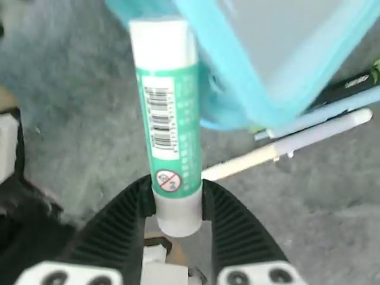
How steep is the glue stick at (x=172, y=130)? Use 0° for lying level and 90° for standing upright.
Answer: 7 degrees.
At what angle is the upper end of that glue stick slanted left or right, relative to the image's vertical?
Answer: 5 degrees left.
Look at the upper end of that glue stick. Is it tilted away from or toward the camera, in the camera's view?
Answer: Toward.
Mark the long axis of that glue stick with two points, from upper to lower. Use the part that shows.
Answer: (x=161, y=18) and (x=181, y=236)
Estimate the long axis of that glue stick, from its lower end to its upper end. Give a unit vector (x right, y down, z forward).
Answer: x=-0.05, y=-0.87, z=-0.50
